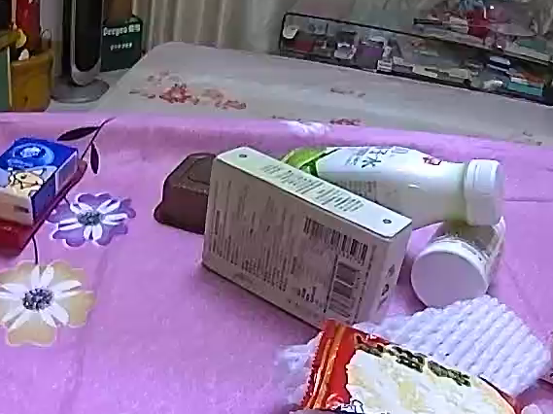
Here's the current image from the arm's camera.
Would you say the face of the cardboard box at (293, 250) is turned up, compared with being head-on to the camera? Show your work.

Normal (right, down, forward): [-0.58, 0.26, -0.77]
Result: no

